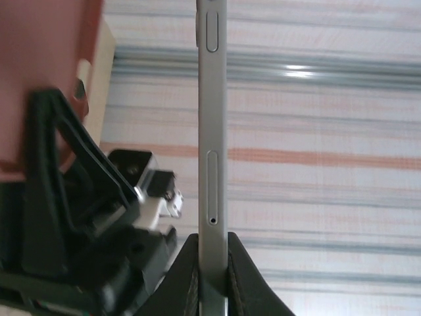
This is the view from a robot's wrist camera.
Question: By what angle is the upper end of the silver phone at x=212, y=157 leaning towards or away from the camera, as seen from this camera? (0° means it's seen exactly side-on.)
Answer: 1 degree away

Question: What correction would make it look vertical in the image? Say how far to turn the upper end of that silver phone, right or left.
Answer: 0 degrees

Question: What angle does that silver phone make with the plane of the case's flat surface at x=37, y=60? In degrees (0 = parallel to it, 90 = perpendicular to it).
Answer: 7 degrees

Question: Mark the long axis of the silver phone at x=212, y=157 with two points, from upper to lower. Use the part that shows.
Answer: x=212, y=0 and x=213, y=315

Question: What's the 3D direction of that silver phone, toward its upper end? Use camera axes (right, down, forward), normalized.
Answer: [0.00, -1.00, 0.02]

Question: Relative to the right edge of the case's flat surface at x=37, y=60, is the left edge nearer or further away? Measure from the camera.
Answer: nearer

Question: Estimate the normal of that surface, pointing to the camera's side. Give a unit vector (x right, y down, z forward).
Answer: [0.96, 0.12, -0.24]

